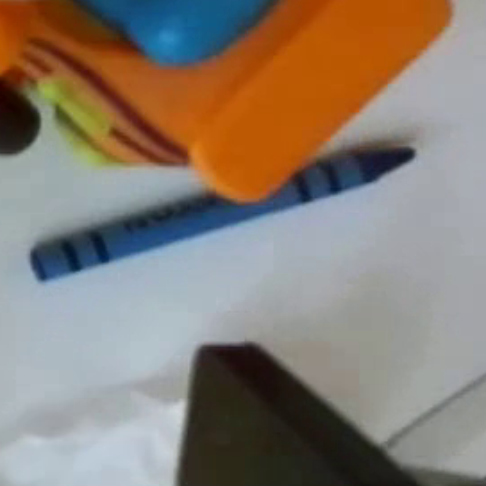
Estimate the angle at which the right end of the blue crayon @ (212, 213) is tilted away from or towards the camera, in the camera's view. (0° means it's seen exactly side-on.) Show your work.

Ends: right (416, 156); left (30, 264)
Axis, left to right (right, down, forward): (0.92, -0.29, 0.28)
Result: away by 16 deg

